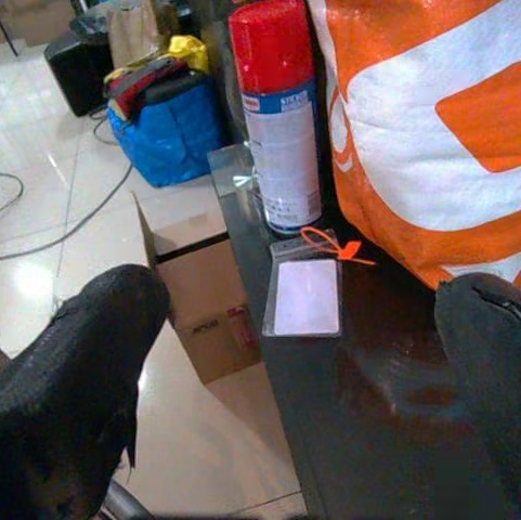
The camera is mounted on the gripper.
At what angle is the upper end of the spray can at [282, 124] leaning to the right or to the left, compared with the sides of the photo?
Left by 6 deg
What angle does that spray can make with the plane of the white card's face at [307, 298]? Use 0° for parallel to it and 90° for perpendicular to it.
86 deg
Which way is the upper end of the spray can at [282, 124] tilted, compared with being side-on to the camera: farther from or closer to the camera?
Closer
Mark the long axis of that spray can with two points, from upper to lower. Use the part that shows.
[268, 0] and [293, 233]
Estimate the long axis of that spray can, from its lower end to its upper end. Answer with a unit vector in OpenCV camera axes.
(-0.13, -0.74, -0.66)
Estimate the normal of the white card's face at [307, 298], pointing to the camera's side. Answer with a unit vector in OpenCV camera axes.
(-0.17, -0.69, -0.70)
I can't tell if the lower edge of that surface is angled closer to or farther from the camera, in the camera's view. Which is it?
Closer
